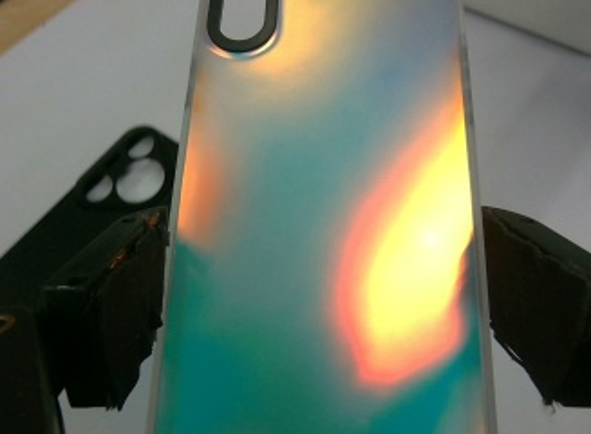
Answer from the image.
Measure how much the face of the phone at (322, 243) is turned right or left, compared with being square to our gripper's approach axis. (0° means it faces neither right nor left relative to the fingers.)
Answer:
Left by 5 degrees.
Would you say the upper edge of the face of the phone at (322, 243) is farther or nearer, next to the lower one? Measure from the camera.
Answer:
Farther.
